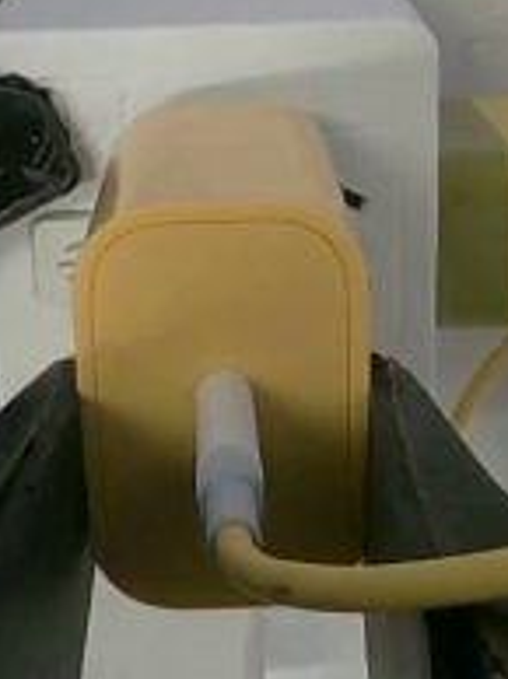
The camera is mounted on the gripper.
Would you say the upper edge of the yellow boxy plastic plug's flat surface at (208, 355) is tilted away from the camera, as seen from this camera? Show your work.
Normal (right, down, forward): (0.02, 0.29, -0.96)
Result: no
